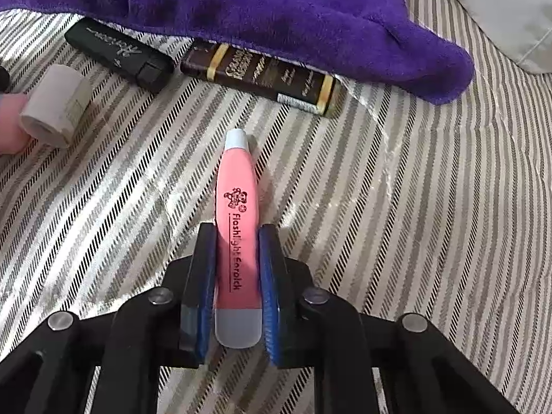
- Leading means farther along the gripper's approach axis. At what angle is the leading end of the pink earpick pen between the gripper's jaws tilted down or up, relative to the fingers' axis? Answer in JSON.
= {"direction": "up", "degrees": 44}
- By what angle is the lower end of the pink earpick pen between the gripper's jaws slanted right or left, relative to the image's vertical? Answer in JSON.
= {"direction": "right", "degrees": 1}
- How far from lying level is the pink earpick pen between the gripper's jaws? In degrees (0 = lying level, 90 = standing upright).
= 4 degrees.
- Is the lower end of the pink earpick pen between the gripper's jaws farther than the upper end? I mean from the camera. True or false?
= False.
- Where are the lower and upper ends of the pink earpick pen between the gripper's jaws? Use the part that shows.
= x=238, y=348 and x=236, y=128
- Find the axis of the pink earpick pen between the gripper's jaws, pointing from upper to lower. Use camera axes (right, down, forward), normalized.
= x=0.06, y=0.93, z=-0.35
